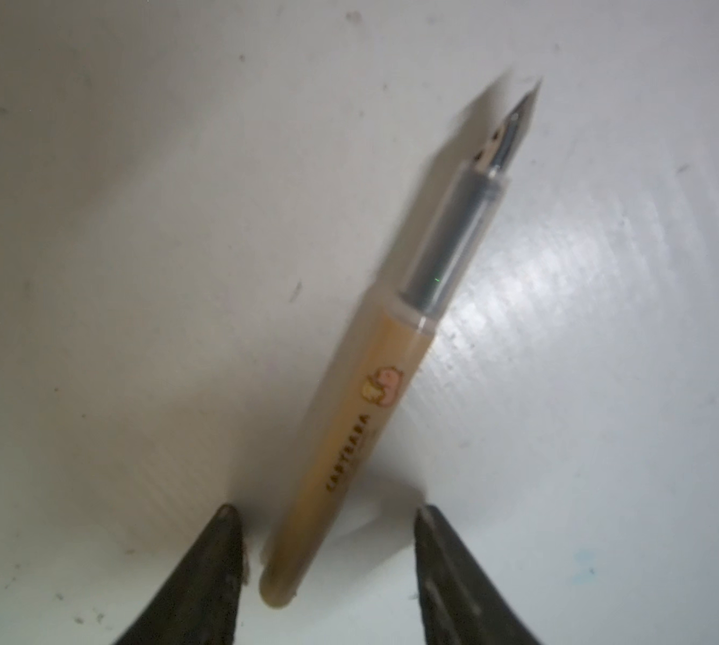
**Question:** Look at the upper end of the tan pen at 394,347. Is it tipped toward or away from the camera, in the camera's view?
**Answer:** toward

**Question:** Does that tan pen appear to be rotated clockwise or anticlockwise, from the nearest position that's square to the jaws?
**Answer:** clockwise

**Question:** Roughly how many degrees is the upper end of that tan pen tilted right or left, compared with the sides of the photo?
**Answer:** 27° right

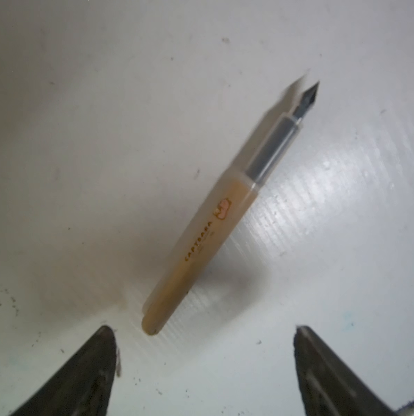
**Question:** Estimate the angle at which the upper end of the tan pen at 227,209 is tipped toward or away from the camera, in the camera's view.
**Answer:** 13° toward

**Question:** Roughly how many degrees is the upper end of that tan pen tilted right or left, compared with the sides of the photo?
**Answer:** 36° right

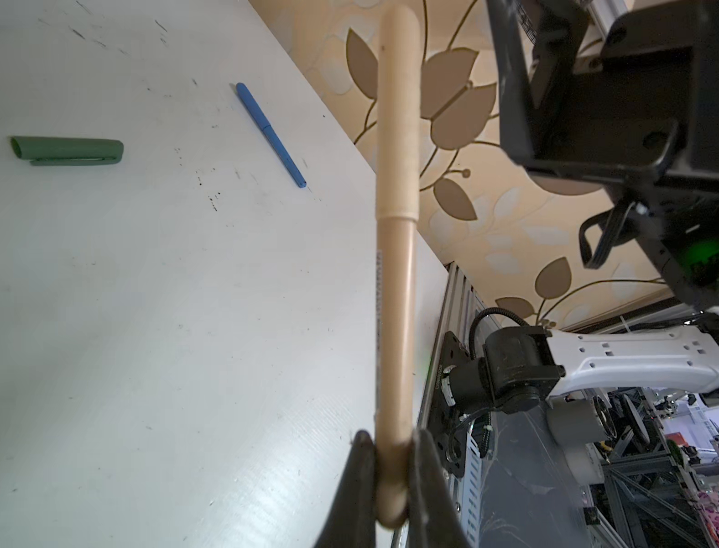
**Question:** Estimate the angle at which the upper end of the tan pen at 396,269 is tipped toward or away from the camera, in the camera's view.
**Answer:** 1° away

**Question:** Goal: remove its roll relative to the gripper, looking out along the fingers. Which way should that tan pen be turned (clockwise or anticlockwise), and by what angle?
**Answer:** turn it 1° anticlockwise

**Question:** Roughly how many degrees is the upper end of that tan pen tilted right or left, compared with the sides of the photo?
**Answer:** 1° right

